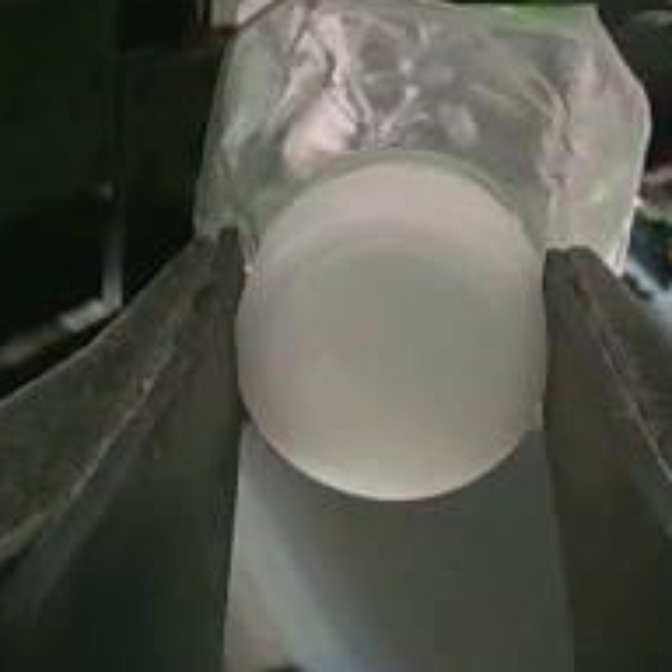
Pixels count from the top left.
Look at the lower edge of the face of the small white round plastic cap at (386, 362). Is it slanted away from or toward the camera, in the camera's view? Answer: away
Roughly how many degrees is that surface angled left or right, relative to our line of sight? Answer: 4 degrees right
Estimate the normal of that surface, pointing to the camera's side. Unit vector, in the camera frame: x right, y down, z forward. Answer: (0.03, 0.30, -0.95)
